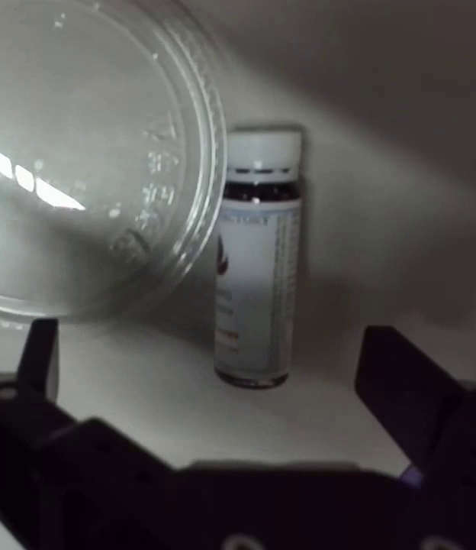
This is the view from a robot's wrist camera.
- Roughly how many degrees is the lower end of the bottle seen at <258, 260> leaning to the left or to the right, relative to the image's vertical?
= left by 3 degrees
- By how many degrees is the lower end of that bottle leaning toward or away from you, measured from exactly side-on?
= away by 8 degrees
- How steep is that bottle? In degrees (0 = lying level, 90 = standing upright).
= 7 degrees
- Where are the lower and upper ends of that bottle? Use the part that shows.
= <251, 388> and <265, 130>
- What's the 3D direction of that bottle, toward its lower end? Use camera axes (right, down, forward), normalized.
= x=-0.05, y=0.99, z=0.15
